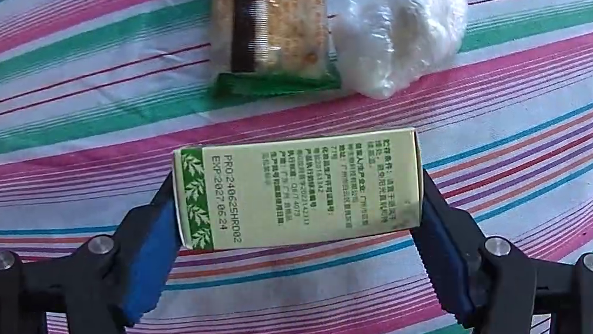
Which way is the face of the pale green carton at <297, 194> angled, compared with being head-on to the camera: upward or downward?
Downward
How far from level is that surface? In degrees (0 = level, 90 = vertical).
7 degrees
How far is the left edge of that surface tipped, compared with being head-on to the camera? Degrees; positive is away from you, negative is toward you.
-1
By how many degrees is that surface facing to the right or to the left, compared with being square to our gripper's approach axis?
0 degrees
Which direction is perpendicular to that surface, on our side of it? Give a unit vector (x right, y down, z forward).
[0.01, 0.12, -0.99]
